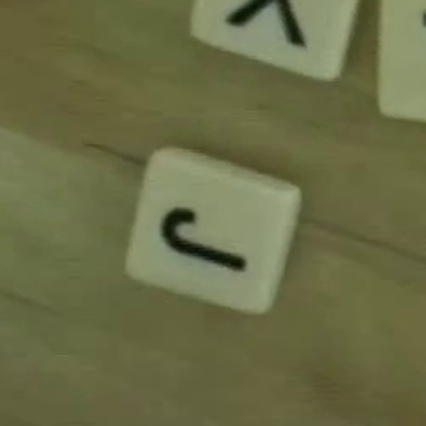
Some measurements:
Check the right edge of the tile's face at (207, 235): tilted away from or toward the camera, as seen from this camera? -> toward the camera
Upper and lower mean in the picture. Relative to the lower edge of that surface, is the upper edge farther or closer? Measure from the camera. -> closer
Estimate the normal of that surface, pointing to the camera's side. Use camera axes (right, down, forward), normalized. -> (-0.39, 0.28, -0.88)
